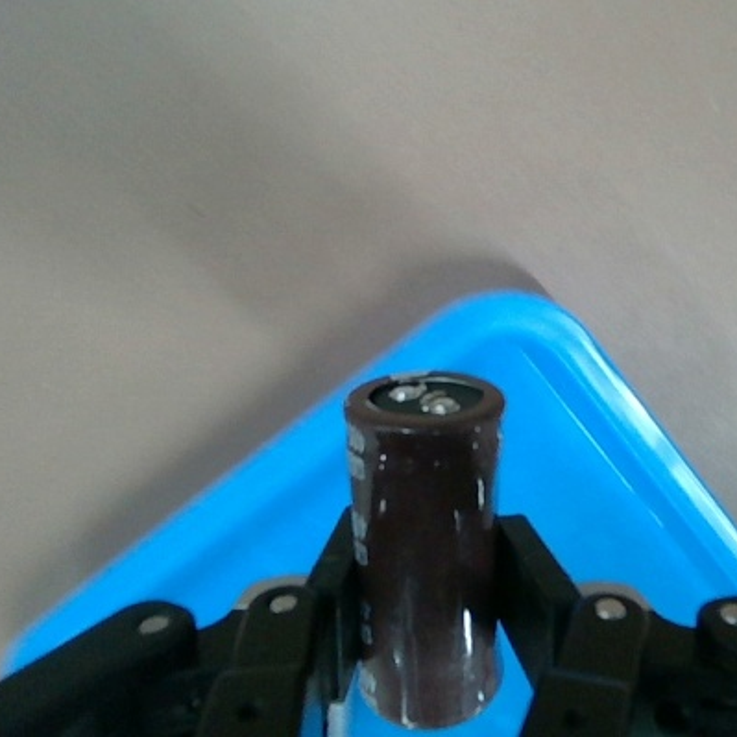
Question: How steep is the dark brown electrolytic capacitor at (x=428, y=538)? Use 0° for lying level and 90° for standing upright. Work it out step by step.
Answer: Ends: upper (x=423, y=373); lower (x=435, y=727)
Axis, lower to upper (right, down, forward): (-0.05, -0.97, -0.25)
Up: (-0.12, 0.28, -0.95)
Result: 2 degrees

